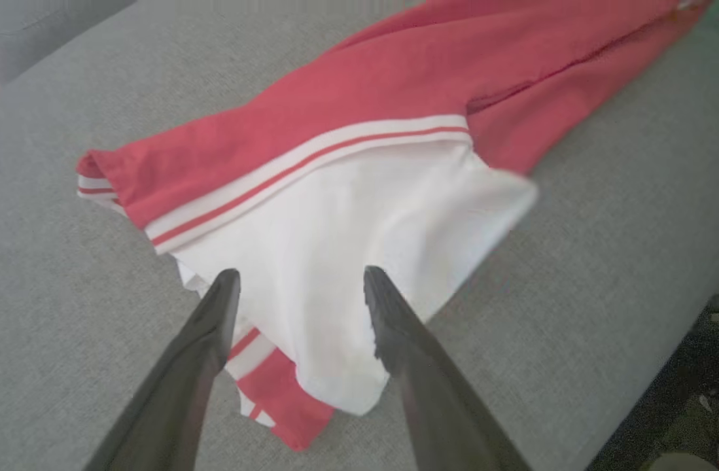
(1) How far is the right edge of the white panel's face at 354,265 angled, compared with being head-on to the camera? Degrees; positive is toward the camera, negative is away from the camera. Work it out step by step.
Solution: Normal (right, down, forward): (0.09, -0.23, -0.97)
Result: -4
